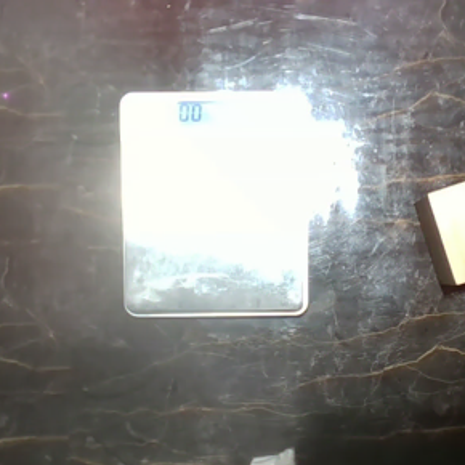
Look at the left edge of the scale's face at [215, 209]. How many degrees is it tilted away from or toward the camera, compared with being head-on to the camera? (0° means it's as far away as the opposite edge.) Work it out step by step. Normal (right, down, forward): [-0.07, -0.12, -0.99]
Result: Away from the camera by 5 deg.
